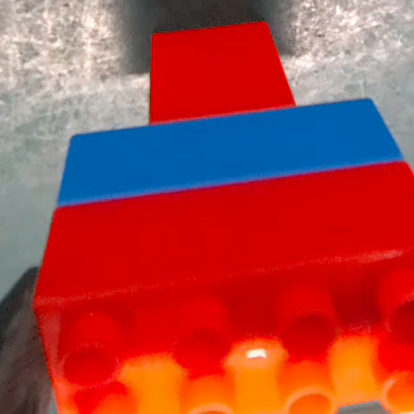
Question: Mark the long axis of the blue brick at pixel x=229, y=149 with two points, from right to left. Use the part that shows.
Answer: x=396, y=125 and x=56, y=173

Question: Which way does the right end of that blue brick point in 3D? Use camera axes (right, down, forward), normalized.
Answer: [0.99, -0.12, 0.02]

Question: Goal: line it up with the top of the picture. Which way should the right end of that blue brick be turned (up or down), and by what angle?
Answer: turn it down by 8 degrees

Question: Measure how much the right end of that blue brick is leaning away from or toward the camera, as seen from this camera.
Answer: away from the camera by 4 degrees

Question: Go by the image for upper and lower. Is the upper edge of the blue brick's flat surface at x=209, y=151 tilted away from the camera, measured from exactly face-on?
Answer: yes

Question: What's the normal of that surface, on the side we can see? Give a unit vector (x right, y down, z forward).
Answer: [-0.06, -0.63, -0.77]

